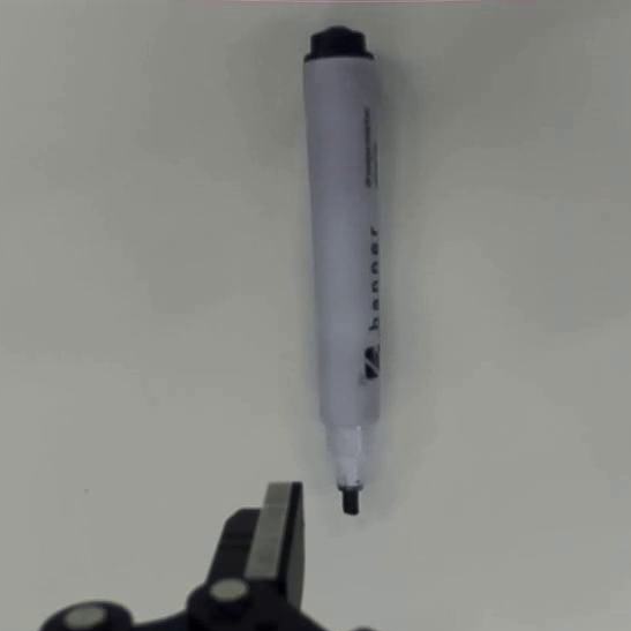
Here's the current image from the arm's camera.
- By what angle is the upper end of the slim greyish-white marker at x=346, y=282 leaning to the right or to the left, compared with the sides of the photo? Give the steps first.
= Ends: upper x=340, y=26; lower x=352, y=513
Result: 1° to the left
